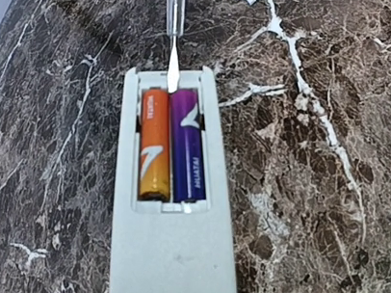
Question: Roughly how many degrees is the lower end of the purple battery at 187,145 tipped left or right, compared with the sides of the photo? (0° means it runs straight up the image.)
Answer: 3 deg right

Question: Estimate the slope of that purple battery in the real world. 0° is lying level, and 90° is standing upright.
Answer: 5 deg

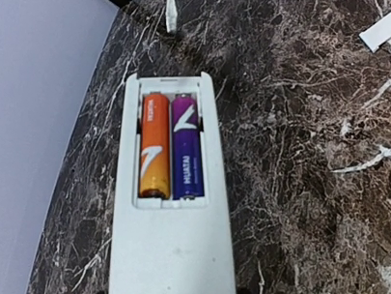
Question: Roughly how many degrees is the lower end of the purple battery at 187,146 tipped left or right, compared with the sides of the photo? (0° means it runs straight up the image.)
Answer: 2 deg right

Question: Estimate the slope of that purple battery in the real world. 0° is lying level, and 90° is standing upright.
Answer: 3 deg

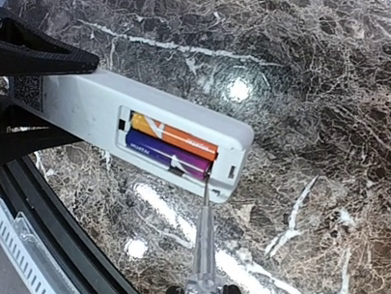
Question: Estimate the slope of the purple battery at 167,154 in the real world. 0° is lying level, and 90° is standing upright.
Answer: 13 deg

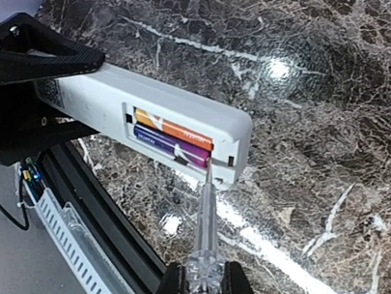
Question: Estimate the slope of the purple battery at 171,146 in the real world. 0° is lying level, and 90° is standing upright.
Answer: 10 deg

